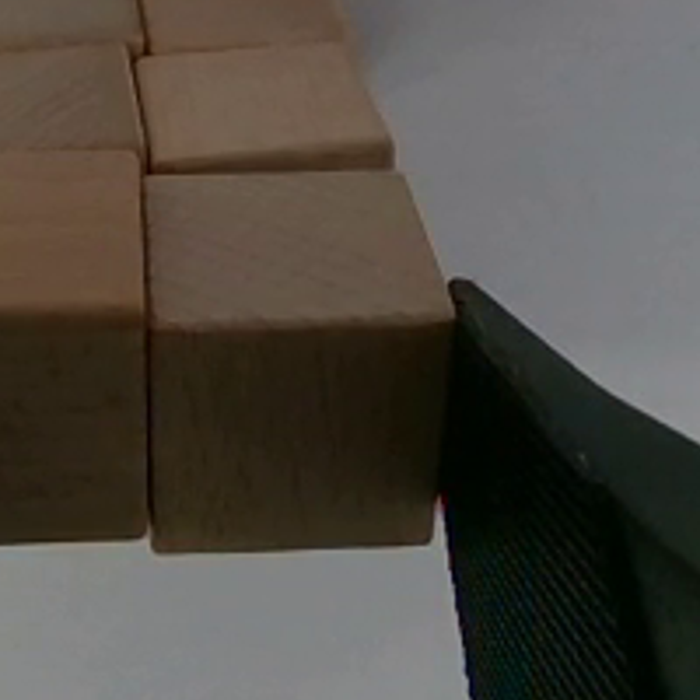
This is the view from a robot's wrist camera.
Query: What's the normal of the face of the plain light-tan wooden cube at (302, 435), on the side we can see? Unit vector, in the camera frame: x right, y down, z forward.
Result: [0.13, 0.57, -0.81]
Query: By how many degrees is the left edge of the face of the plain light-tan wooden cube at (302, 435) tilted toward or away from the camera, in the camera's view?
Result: Toward by 7°
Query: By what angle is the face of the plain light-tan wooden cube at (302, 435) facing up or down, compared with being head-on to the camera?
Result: Down by 38°
